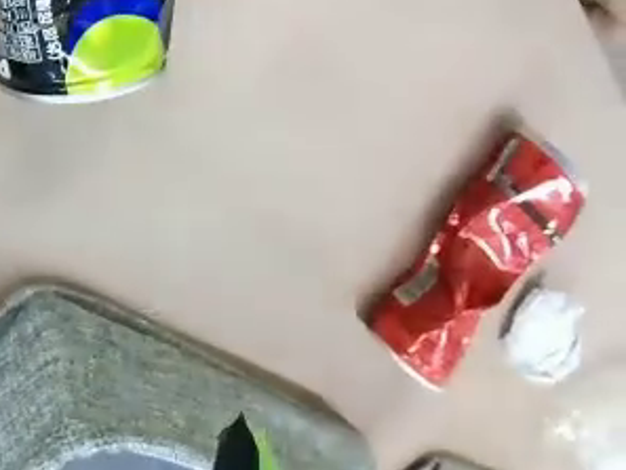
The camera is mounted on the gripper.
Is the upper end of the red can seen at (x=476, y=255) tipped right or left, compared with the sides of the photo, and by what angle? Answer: 37 degrees right
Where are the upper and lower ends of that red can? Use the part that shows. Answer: (x=552, y=149) and (x=394, y=356)
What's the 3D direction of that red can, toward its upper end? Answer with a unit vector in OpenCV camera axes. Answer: (0.62, -0.77, -0.10)
